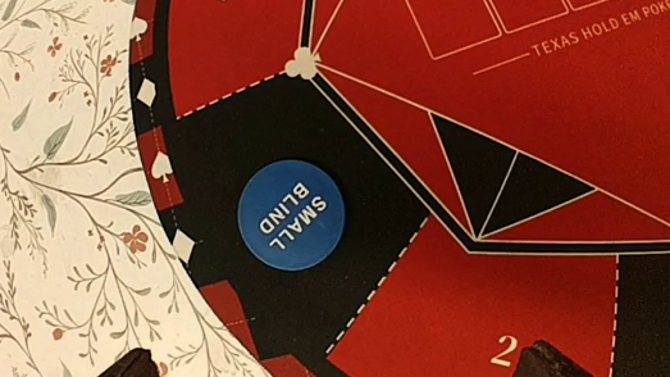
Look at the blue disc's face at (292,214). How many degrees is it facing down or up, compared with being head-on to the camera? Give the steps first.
Normal (right, down, forward): [-0.19, -0.07, -0.98]
Result: up by 1°
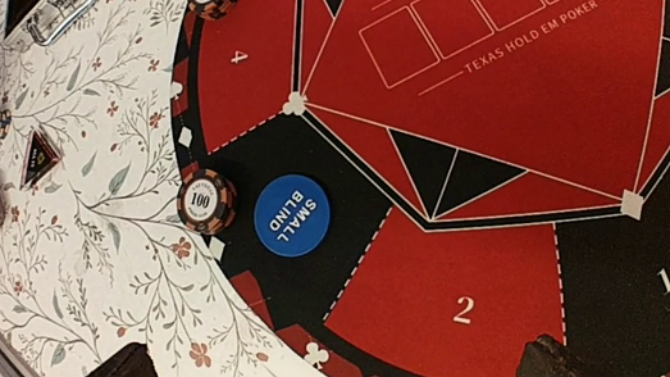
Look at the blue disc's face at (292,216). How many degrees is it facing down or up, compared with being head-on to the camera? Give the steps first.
Normal (right, down, forward): [-0.33, -0.15, -0.93]
Result: up by 6°
